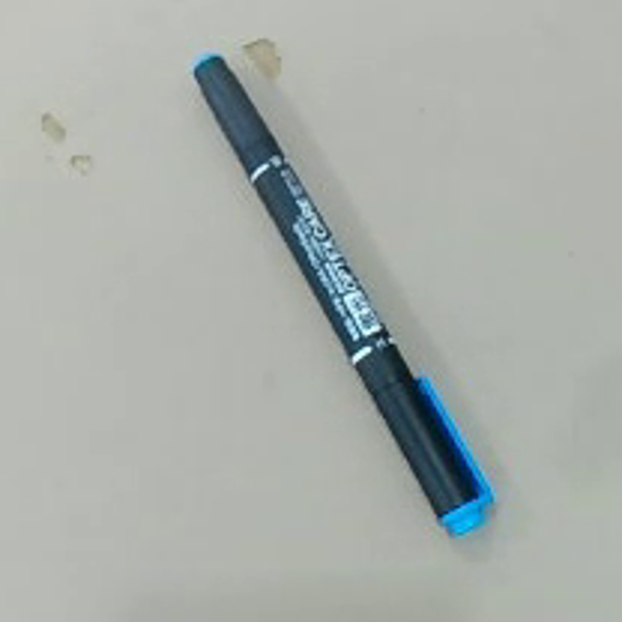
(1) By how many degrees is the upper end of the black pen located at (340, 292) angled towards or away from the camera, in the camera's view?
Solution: away by 16°
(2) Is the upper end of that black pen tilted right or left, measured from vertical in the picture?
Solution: left
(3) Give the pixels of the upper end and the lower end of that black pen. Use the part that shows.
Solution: (200, 60) and (477, 526)
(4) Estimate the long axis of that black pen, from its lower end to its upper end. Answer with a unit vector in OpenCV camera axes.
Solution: x=-0.49, y=-0.84, z=0.26
